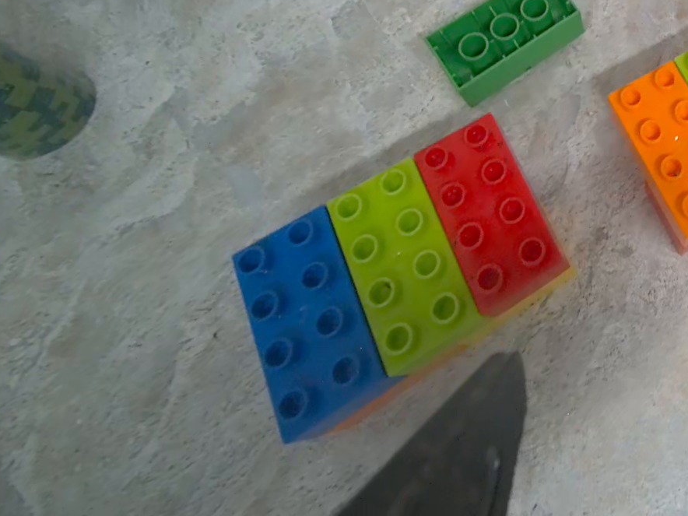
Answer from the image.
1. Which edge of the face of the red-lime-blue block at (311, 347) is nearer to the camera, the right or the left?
right
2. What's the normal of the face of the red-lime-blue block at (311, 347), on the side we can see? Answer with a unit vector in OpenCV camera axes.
[-0.46, -0.18, -0.87]
